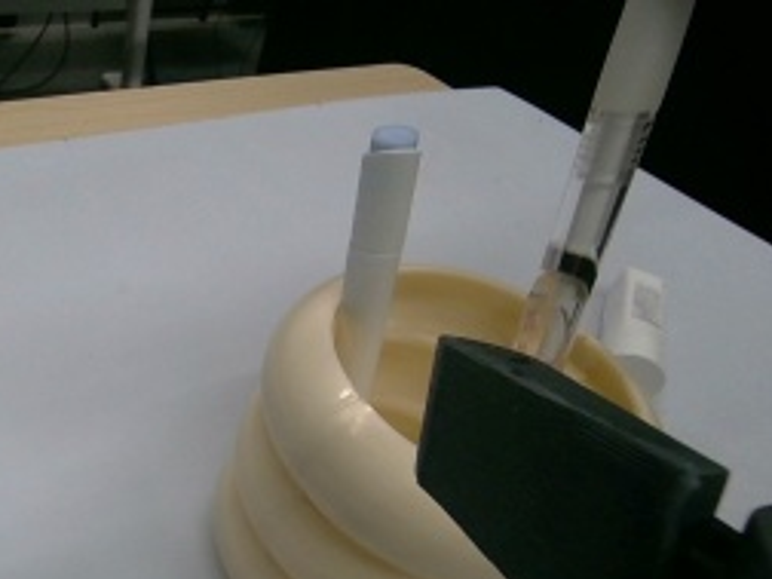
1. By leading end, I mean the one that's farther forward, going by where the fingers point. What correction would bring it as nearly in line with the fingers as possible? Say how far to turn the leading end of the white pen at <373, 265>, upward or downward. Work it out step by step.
Ends: lower <352, 394>; upper <396, 126>
Axis, upper to lower (right, down, forward): x=-0.13, y=0.84, z=0.53
Fingers: x=-0.35, y=-0.21, z=0.91
Result: turn it 69 degrees up
